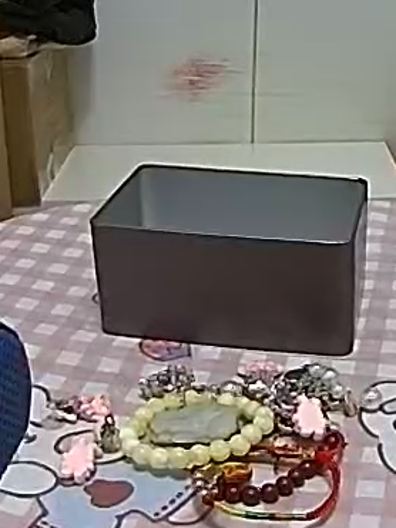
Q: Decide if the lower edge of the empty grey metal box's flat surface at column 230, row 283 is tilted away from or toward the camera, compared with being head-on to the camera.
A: away
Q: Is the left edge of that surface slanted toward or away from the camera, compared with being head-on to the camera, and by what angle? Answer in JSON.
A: {"direction": "away", "degrees": 14}
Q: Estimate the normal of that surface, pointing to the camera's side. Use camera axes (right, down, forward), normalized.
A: x=-0.25, y=0.44, z=-0.86
